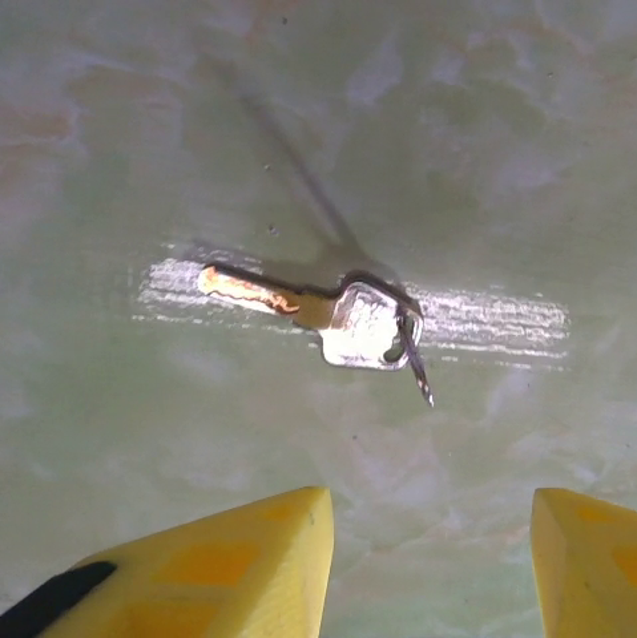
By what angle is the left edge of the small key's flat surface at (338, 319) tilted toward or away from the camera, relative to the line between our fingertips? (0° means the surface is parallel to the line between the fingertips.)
8° toward the camera

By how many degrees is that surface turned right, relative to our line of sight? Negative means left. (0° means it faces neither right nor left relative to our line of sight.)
-1

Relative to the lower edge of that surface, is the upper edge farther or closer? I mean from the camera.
closer

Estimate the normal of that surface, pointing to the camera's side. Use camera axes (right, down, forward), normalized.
[-0.06, 0.45, -0.89]

